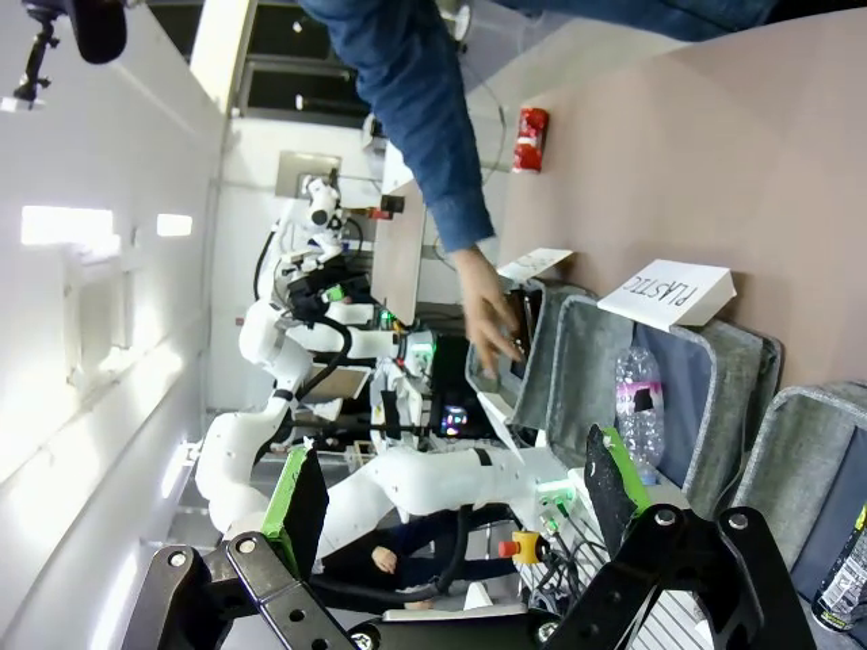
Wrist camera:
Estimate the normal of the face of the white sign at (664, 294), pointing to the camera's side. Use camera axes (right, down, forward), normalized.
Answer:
(-0.53, -0.79, -0.30)
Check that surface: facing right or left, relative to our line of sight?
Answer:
Left
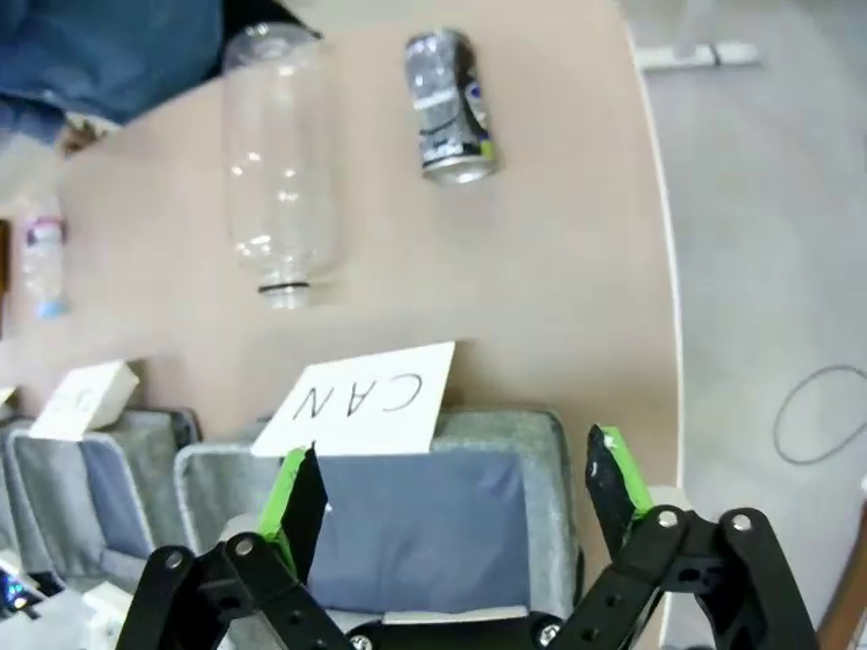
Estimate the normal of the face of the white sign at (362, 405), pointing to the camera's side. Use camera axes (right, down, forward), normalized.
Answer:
(-0.31, -0.85, -0.43)
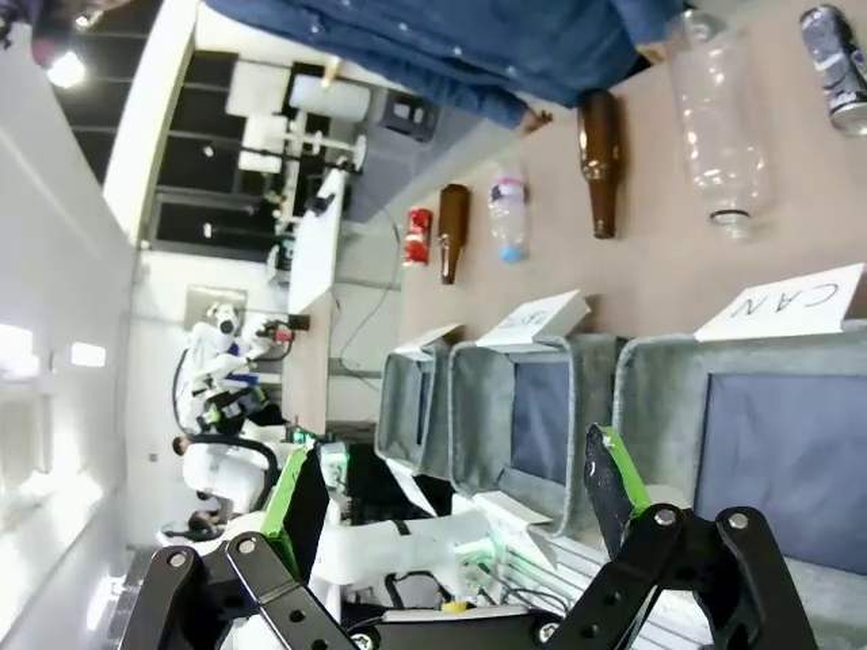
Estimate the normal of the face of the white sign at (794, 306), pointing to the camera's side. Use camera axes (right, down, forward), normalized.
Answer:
(-0.46, -0.88, -0.08)
